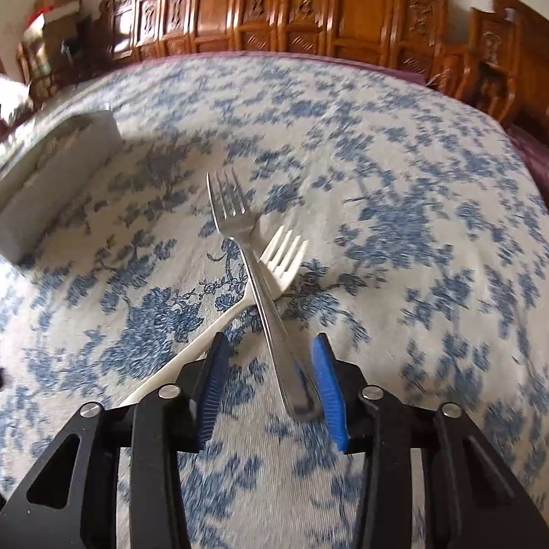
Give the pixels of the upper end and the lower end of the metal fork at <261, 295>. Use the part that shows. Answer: <216, 169> and <309, 419>
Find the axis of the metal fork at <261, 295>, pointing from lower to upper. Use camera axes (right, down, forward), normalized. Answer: x=-0.33, y=-0.80, z=0.51
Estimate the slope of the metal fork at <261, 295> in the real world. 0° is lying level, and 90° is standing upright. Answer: 1 deg.
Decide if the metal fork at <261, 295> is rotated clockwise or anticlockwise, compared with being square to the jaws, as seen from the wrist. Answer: Anticlockwise.
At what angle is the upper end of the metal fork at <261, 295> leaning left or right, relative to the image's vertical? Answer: 20 deg left.
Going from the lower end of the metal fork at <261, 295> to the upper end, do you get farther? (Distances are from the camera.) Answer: Yep.
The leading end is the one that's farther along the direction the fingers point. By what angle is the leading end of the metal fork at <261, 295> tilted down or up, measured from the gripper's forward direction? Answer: 42 deg up.
